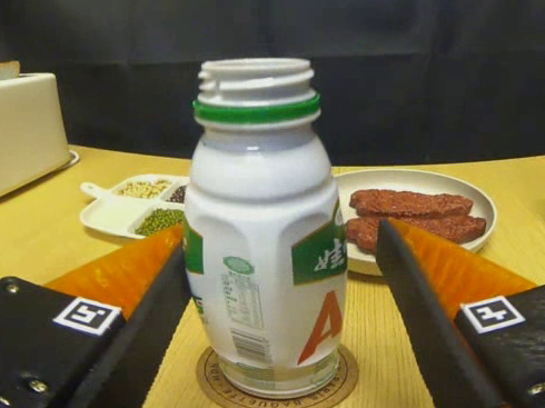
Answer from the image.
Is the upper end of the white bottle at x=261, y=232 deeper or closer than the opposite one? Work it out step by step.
Ends: upper x=255, y=59; lower x=276, y=398
Axis, lower to upper (right, down, forward): [-0.03, -0.93, -0.36]
Result: Closer.
